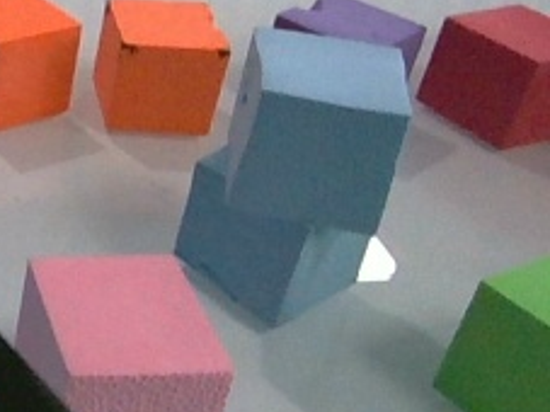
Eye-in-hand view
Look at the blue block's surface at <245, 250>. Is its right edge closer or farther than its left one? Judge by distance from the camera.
Closer
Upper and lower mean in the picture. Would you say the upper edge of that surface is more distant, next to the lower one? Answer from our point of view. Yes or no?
No
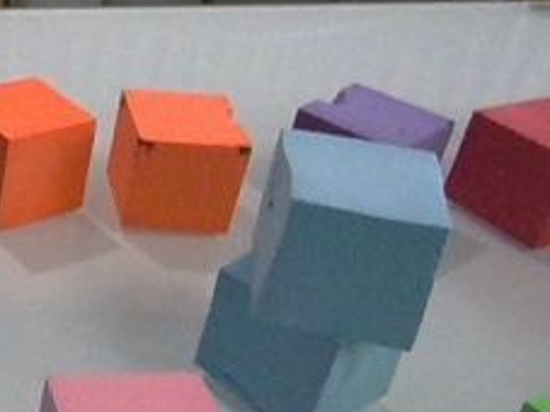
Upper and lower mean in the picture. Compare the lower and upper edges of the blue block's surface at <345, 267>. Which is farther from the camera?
Lower
